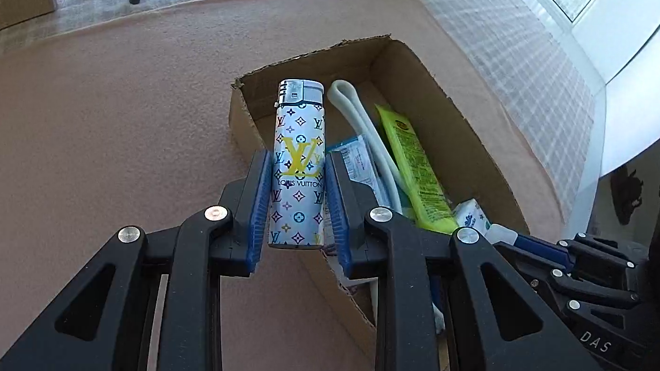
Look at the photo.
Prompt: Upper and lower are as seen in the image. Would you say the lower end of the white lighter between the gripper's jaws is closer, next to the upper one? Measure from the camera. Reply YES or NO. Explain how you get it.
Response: Ends: lower (x=297, y=248); upper (x=300, y=79)
Axis, upper to lower (right, down, forward): x=0.03, y=0.96, z=-0.29
Result: YES

